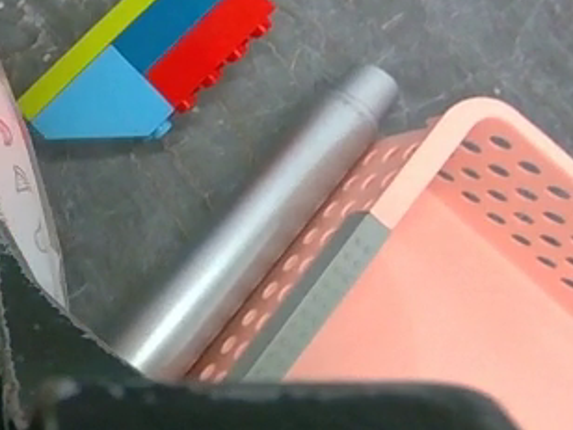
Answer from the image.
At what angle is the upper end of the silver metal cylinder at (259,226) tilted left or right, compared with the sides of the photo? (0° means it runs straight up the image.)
38° right.

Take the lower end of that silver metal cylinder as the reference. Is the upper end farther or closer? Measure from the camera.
Farther.

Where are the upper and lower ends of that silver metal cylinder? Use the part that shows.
(382,70) and (142,374)

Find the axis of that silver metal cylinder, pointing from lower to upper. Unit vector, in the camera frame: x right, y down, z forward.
x=0.56, y=-0.75, z=0.34

